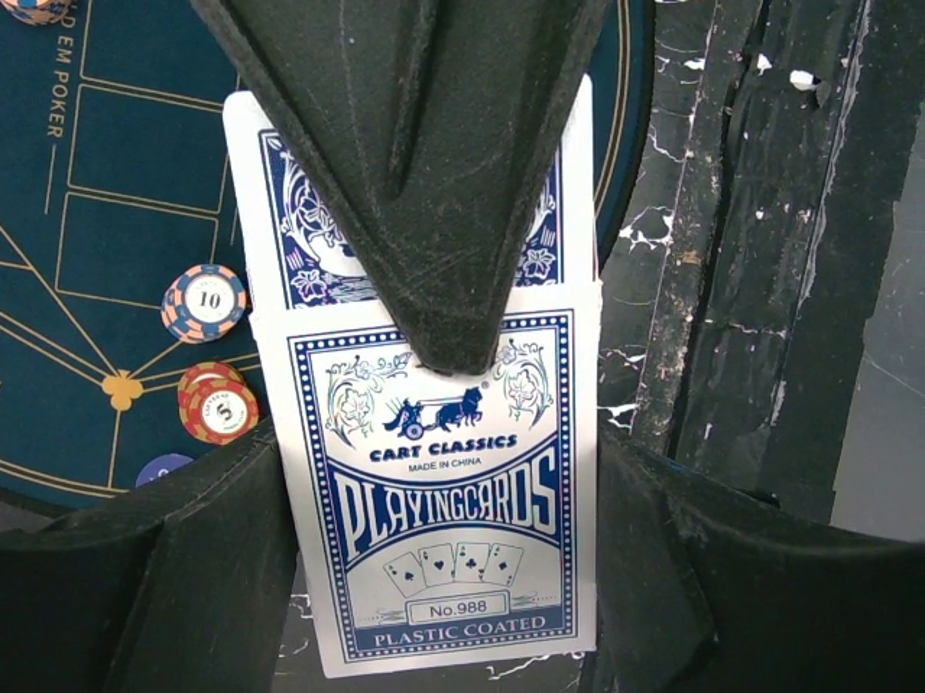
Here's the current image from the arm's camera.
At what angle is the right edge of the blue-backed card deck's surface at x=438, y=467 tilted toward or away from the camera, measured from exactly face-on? 2° away from the camera
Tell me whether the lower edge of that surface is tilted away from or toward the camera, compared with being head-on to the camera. away from the camera
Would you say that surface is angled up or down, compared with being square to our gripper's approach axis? up
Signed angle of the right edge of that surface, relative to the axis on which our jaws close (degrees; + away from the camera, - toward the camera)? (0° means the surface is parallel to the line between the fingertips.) 3
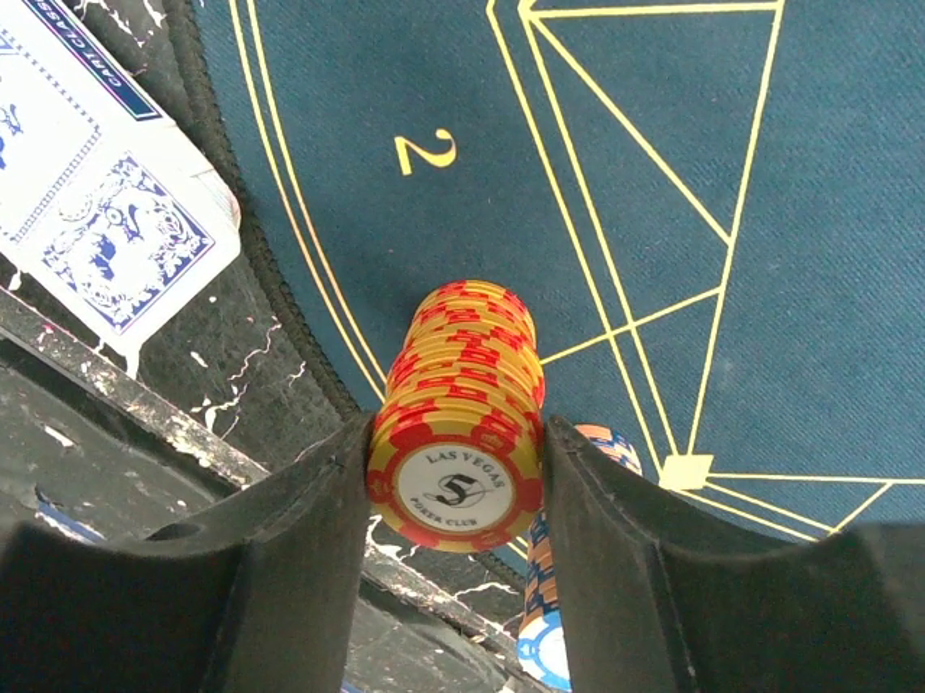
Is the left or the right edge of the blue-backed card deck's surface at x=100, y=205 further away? the left edge
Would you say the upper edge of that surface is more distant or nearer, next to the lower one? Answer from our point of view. nearer
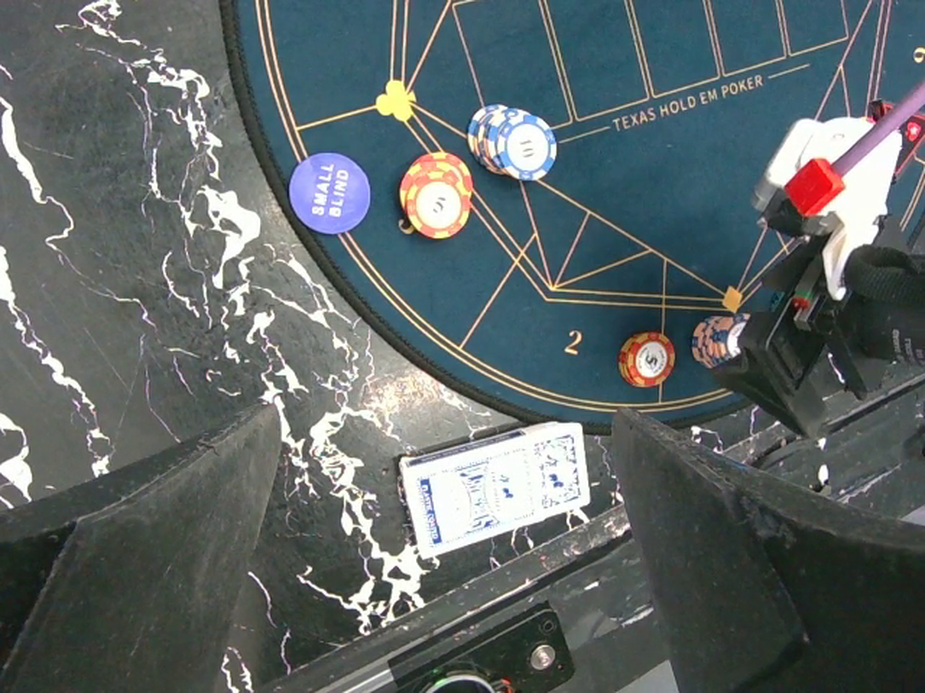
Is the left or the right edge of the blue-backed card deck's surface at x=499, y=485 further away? the right edge
